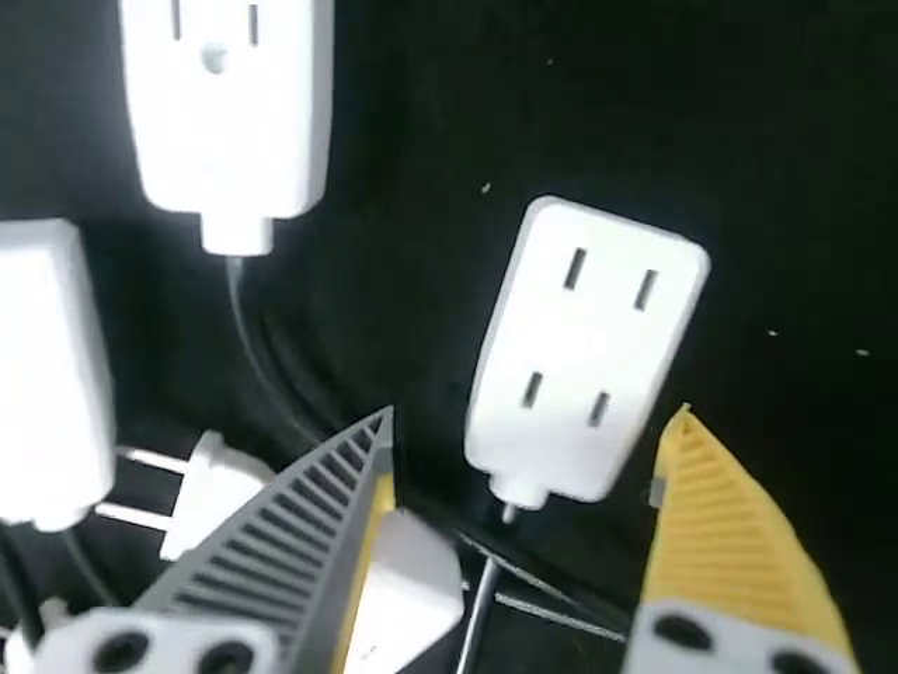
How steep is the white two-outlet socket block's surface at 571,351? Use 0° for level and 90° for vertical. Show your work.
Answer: Normal (right, down, forward): (-0.06, 0.24, -0.97)
Up: (-0.04, 0.24, -0.97)
Result: 1 deg.
